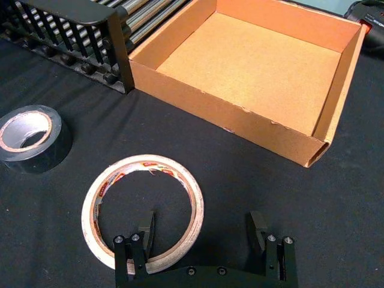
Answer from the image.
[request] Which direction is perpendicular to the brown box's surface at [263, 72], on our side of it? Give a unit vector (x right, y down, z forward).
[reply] (0.01, -0.55, -0.84)
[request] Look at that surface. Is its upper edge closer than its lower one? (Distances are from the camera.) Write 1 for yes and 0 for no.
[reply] 0
